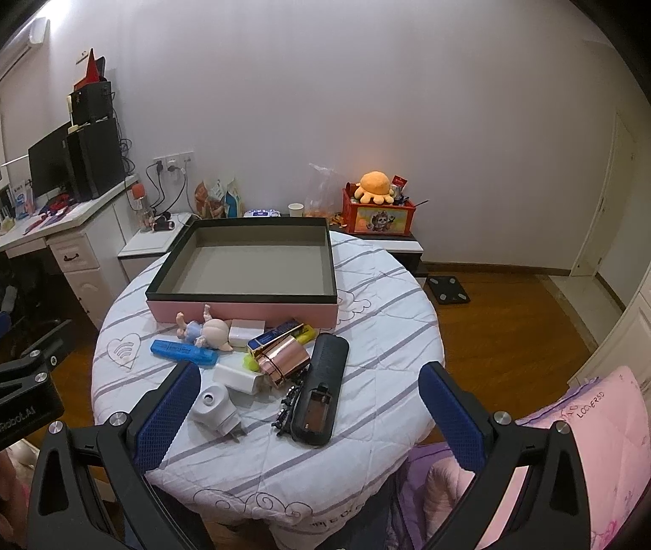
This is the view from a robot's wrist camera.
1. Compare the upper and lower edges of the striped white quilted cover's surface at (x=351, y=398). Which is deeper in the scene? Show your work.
Normal (right, down, forward): (0.06, -0.79, -0.61)
Result: upper
